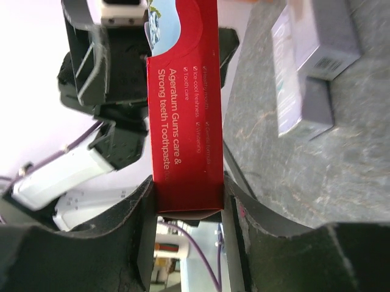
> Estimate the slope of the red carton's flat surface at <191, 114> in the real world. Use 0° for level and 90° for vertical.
80°
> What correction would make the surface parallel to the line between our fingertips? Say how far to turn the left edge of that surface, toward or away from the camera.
turn it toward the camera by 1°
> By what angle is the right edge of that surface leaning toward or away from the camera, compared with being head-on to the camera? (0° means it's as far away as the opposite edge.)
toward the camera by 1°
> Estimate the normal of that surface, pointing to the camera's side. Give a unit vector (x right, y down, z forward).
[0.00, 0.03, -1.00]
